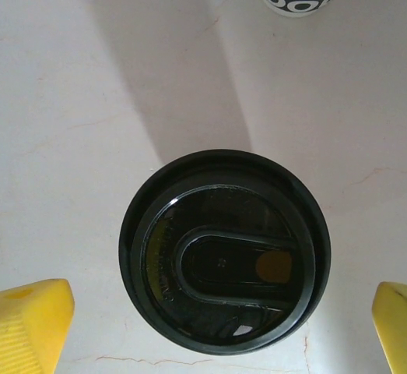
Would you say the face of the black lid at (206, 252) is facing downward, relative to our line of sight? Yep
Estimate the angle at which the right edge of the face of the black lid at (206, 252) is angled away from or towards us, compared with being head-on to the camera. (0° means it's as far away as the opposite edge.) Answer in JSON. {"direction": "towards", "degrees": 4}
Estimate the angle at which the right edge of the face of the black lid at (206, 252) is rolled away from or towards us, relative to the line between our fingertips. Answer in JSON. {"direction": "towards", "degrees": 1}
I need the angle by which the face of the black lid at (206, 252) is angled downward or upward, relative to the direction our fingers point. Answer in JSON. {"direction": "up", "degrees": 22}
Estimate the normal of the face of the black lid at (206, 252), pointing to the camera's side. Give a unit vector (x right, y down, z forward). (-0.09, 0.08, -0.99)
